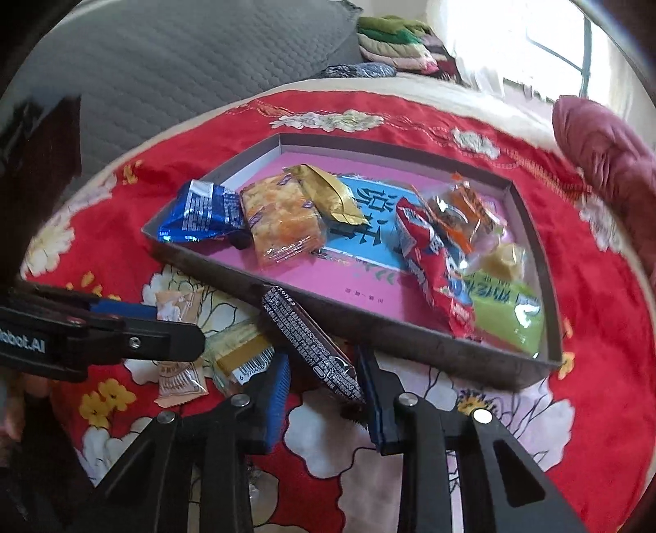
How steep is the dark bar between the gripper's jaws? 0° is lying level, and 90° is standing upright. 6°.
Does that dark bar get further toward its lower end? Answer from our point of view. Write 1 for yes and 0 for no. 0
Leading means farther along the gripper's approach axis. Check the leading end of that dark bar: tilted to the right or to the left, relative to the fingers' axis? To the left.
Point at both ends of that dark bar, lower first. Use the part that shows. (364, 403) and (267, 290)
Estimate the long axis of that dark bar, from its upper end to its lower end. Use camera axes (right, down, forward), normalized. x=0.64, y=0.63, z=-0.43
